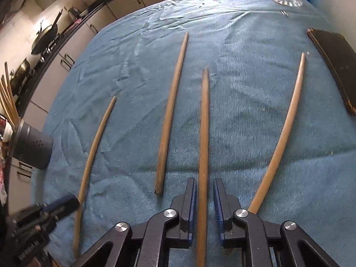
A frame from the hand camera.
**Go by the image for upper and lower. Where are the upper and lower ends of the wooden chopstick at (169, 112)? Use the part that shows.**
(187, 32) and (158, 194)

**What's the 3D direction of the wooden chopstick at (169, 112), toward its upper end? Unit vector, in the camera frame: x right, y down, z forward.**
(0.12, -0.92, 0.38)

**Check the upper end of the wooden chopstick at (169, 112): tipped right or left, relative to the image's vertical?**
right

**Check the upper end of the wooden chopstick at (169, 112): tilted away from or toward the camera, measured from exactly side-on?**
away

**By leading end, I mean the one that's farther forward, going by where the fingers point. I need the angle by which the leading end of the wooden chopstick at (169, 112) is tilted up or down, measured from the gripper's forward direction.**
55° up

